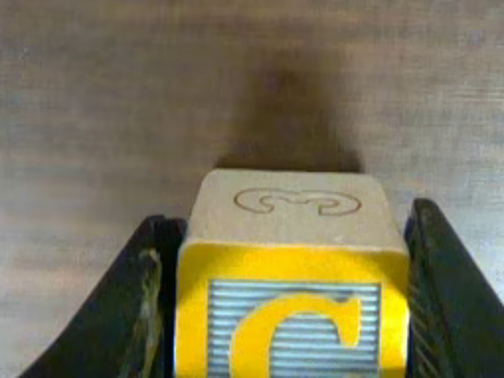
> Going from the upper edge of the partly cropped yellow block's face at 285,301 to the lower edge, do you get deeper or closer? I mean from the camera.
deeper
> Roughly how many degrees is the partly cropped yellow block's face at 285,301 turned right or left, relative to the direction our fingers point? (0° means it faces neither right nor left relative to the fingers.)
1° left
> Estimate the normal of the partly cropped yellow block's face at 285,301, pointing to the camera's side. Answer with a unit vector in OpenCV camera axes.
[-0.04, 0.38, -0.93]
